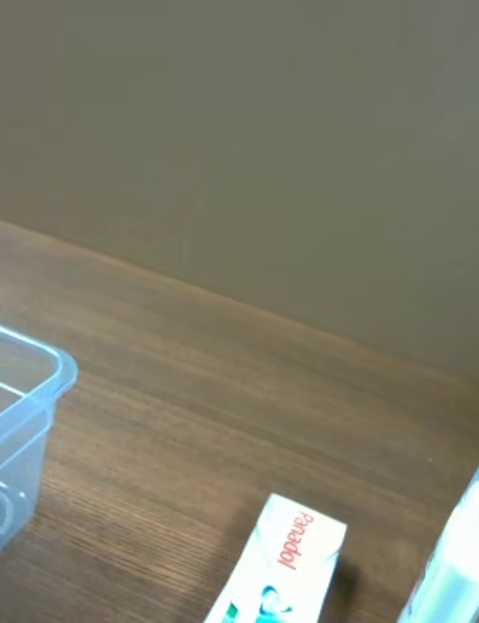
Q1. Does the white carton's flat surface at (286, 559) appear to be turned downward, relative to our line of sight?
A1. No

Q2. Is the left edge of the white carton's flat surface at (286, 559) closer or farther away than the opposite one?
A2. Closer

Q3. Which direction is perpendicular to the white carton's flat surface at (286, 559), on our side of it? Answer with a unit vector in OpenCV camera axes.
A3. (0.23, -0.90, -0.37)

